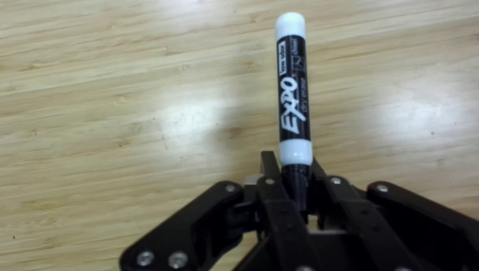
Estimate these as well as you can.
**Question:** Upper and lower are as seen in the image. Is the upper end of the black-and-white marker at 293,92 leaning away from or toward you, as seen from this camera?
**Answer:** away from me

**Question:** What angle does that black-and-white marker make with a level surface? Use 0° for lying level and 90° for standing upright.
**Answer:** 15°

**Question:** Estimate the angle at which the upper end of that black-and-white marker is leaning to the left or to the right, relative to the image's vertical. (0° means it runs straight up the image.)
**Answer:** to the left by 2°

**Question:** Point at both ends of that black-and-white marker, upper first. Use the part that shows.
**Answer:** 290,12 and 296,165

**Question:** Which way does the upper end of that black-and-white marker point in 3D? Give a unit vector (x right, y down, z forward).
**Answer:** (0.01, -0.97, 0.24)

